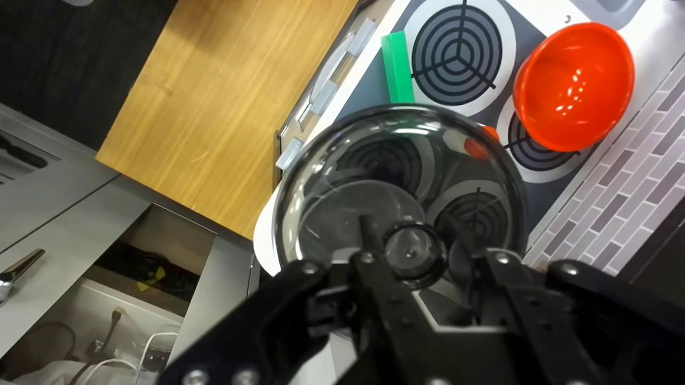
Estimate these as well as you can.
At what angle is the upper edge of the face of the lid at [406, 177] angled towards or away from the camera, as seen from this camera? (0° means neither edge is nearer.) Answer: 7 deg towards
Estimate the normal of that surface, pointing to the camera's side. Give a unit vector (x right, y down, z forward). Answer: [0.00, 0.16, -0.99]
